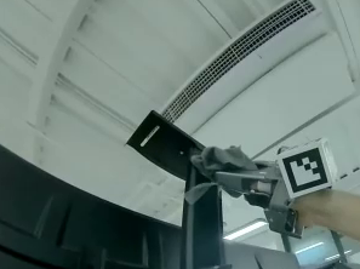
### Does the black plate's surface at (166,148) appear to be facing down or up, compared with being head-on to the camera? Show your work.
Normal (right, down, forward): x=-0.27, y=0.62, z=-0.73
Result: down

